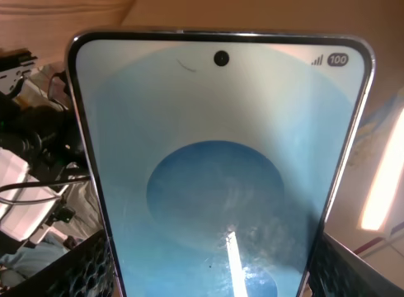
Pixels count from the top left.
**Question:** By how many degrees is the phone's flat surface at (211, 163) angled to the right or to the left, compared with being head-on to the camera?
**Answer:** 1° left.

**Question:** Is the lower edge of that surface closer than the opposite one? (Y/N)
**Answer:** N

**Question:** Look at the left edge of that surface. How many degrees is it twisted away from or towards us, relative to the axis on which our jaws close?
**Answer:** 0°.

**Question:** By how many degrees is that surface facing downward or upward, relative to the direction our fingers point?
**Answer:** 1° down.

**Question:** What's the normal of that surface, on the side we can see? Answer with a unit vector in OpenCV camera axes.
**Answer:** [-0.05, 0.45, -0.89]

